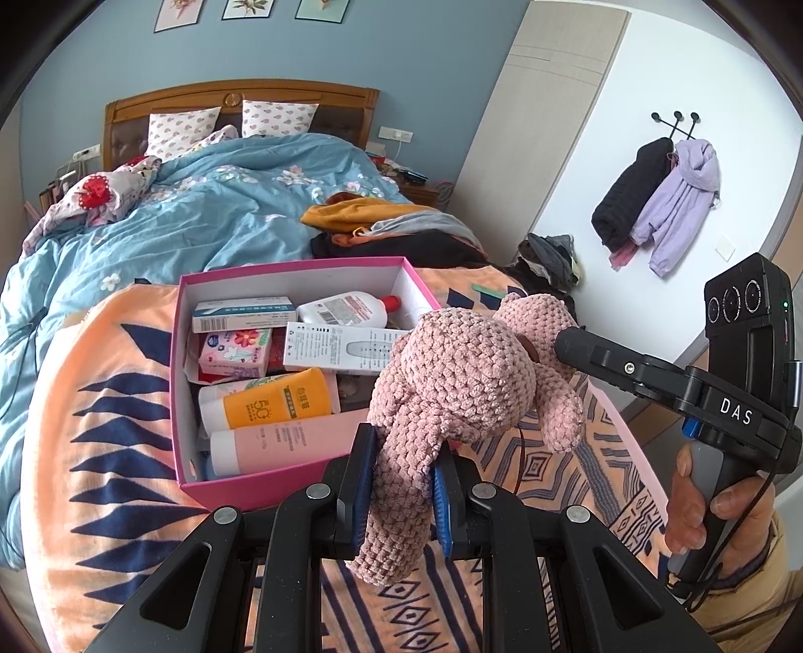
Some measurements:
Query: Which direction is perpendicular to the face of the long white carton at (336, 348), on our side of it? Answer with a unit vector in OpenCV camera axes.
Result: x=0.27, y=-0.30, z=-0.91
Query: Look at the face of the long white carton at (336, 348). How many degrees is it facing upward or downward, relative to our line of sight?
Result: 14° up
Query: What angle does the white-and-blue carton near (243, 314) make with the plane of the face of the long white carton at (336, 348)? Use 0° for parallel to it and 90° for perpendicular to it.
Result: 15°
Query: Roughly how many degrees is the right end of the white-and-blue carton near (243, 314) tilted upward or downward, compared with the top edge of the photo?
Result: 5° up
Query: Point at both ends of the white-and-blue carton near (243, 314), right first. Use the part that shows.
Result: (296, 310) and (191, 319)
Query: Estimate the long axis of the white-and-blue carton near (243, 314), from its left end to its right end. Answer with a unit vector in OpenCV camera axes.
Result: x=0.83, y=-0.06, z=0.55
